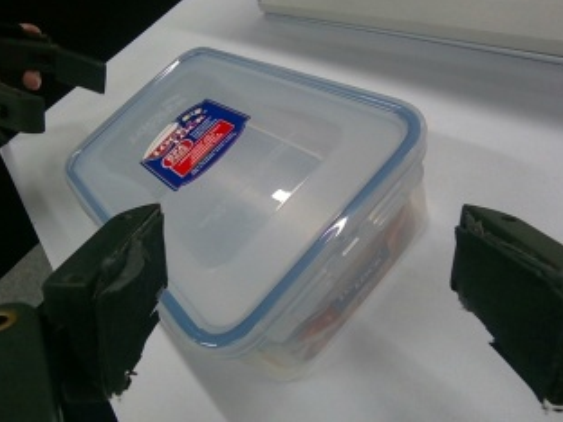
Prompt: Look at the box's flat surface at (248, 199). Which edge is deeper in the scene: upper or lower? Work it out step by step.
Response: Normal (right, down, forward): x=-0.37, y=-0.55, z=-0.75
Result: The upper edge

